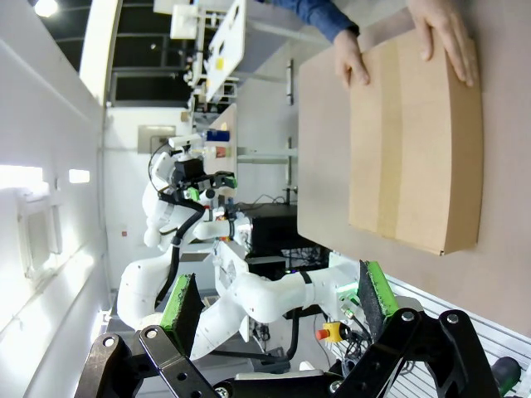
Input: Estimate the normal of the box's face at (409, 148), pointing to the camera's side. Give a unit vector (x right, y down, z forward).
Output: x=-0.94, y=0.03, z=-0.34
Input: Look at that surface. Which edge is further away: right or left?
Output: the left edge
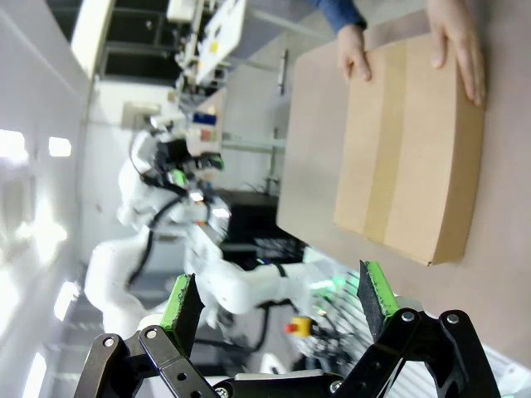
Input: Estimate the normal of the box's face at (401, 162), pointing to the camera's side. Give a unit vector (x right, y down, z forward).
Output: x=-0.91, y=-0.05, z=-0.41
